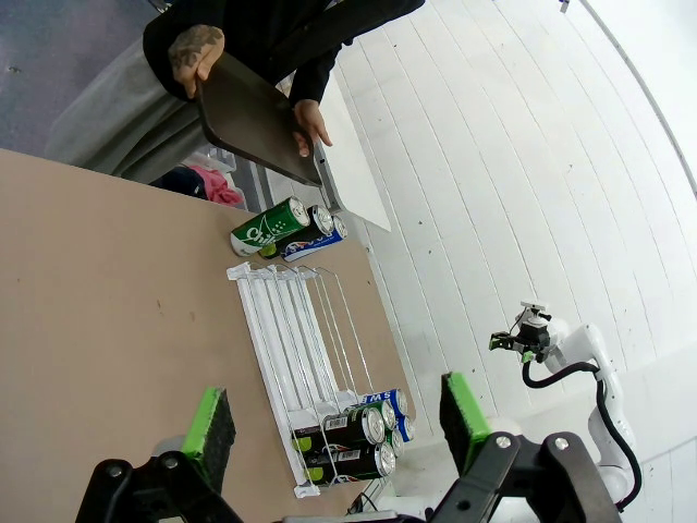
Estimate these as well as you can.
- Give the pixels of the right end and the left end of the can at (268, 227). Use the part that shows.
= (304, 208) and (232, 247)
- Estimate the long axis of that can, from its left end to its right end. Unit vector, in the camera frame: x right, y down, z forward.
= (0.86, -0.37, -0.35)
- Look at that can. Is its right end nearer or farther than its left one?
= nearer
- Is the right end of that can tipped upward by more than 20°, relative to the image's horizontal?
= yes
